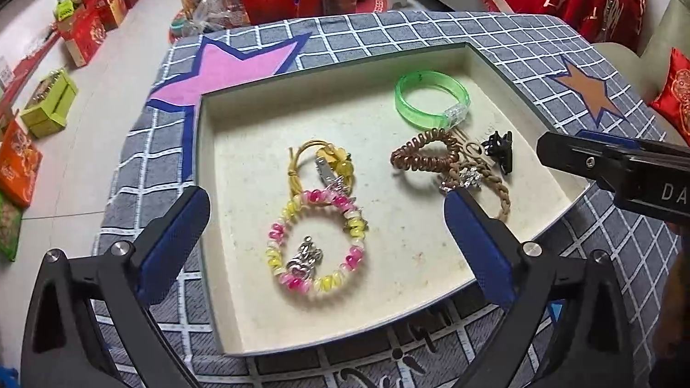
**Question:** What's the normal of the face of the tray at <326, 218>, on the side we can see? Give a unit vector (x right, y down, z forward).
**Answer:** x=0.01, y=-0.47, z=-0.89

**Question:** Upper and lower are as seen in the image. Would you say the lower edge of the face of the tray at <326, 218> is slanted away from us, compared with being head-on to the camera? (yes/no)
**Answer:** No

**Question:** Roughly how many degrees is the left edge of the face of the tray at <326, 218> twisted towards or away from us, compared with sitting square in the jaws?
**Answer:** 3° away

